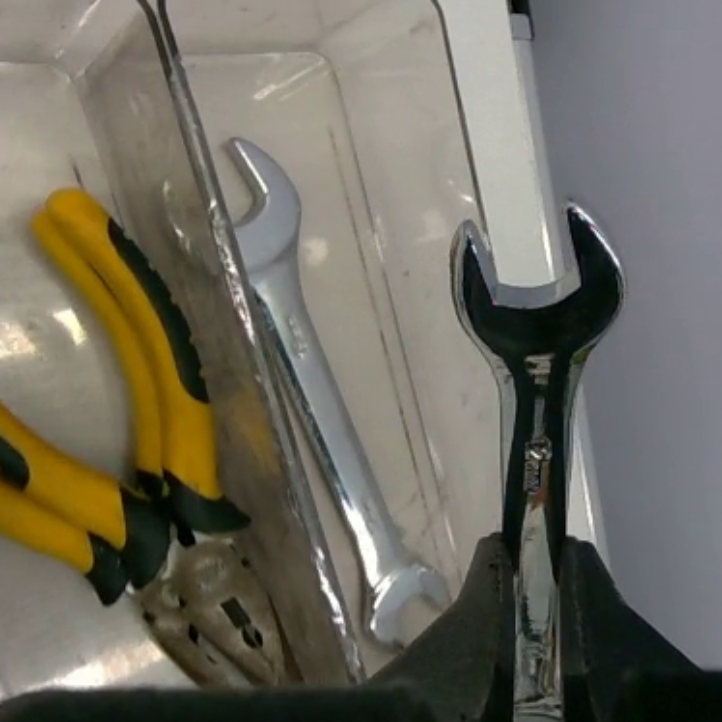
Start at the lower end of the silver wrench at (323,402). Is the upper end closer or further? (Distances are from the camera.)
closer
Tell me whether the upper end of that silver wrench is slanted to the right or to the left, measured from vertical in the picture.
left
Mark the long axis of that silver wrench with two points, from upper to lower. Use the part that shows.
(228,140) and (413,642)
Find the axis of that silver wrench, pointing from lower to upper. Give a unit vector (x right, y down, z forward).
(-0.31, -0.93, -0.18)
